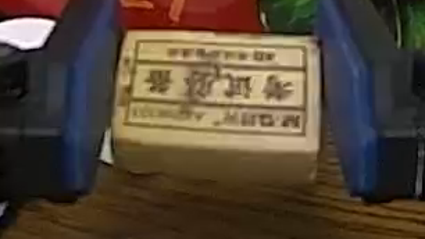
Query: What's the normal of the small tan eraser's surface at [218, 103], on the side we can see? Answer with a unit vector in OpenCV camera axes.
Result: [-0.04, -0.58, -0.81]
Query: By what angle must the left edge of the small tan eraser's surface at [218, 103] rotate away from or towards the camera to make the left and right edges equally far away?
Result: Turn it 2° towards the camera.
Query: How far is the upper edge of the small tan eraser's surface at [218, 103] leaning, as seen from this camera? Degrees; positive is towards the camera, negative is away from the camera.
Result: -37
